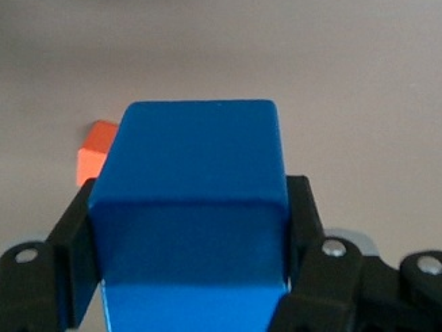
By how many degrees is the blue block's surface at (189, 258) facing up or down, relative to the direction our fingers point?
11° down.
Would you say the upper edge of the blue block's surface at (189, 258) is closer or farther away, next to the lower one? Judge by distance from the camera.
Closer.
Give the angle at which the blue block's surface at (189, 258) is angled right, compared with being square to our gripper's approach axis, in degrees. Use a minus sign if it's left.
-4
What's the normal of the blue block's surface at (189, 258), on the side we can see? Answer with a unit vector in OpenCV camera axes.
[-0.07, 0.56, -0.83]
